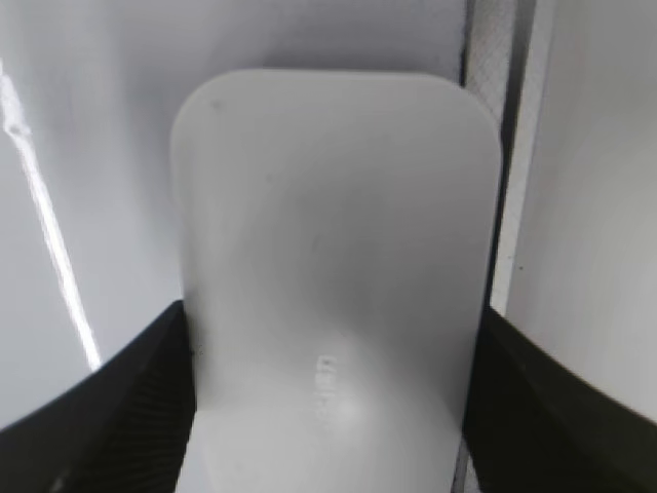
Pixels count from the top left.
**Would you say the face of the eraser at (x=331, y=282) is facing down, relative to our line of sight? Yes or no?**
Yes.

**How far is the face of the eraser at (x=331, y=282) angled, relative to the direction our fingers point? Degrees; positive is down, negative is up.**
-5

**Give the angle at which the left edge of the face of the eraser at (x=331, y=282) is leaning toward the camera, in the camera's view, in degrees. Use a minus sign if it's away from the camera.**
-3

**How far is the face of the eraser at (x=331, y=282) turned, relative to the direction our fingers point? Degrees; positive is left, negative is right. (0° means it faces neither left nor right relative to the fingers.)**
4

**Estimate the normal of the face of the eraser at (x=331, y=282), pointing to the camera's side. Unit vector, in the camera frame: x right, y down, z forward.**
(-0.05, 0.37, -0.93)

